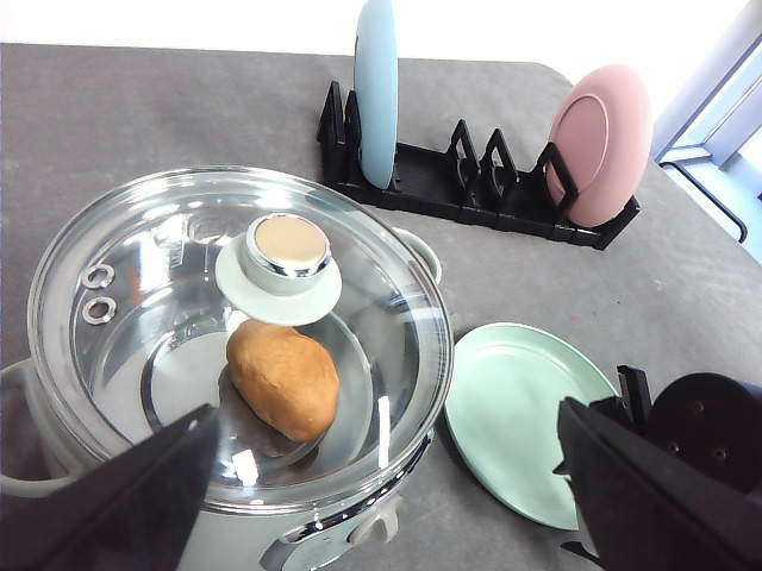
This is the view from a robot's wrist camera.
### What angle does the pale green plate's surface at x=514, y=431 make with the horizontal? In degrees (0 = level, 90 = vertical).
1 degree.

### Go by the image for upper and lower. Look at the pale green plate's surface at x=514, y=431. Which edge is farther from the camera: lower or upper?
Upper.

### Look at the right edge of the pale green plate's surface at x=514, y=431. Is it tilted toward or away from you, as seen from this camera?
Away.

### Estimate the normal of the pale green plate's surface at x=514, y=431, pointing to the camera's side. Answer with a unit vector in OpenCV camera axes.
x=0.32, y=-0.63, z=-0.71

